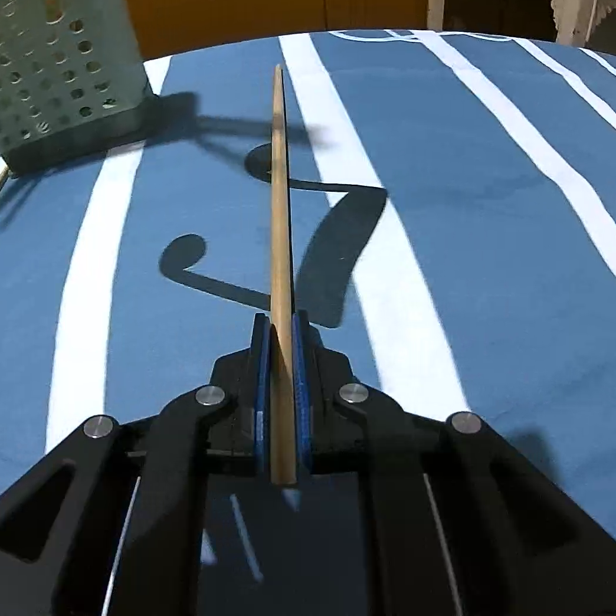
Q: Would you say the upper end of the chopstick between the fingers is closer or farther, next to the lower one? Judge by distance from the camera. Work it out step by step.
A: Ends: upper 278,65; lower 285,485
Axis, lower to upper (right, down, forward): [-0.05, -0.87, 0.49]
Result: farther
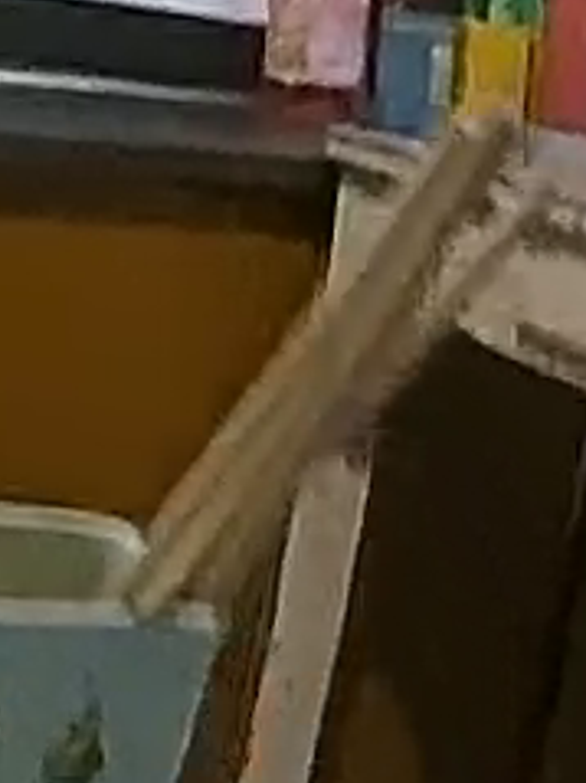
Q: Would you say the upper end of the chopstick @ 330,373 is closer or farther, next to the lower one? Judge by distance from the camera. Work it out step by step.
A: Ends: upper 513,124; lower 134,615
Axis, lower to upper (right, down, forward): [0.62, -0.75, -0.23]
Result: closer
